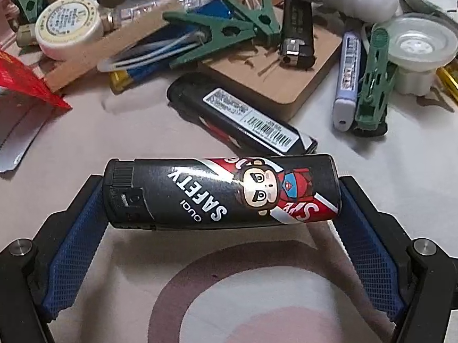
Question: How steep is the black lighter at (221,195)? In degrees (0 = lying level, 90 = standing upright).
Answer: 1 degree

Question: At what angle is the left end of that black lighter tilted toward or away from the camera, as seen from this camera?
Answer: toward by 1 degree

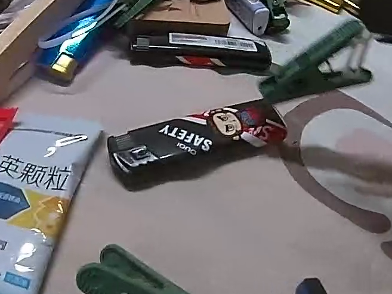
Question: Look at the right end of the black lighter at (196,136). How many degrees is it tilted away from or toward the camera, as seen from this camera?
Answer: away by 20 degrees

